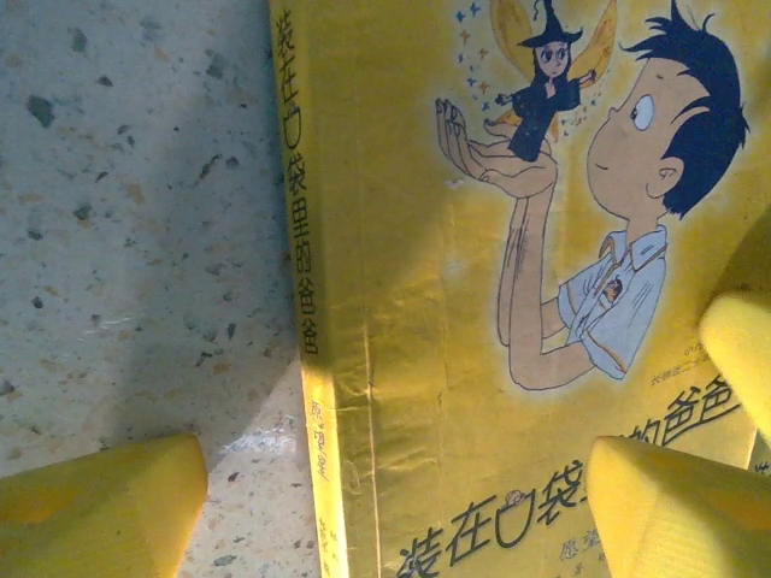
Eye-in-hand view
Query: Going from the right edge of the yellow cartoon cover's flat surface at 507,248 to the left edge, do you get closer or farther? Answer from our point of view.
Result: Closer.
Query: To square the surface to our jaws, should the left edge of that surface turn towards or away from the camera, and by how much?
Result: Turn it away from the camera by 26 deg.
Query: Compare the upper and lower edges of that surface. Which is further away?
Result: The lower edge.
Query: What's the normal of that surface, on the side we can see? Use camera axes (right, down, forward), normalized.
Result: (0.42, 0.23, -0.88)
